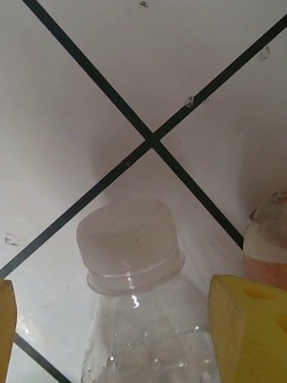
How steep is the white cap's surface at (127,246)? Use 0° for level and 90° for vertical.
2°.
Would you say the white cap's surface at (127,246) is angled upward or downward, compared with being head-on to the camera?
Down.
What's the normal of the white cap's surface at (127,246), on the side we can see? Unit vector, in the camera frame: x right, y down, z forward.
x=0.16, y=0.24, z=-0.96
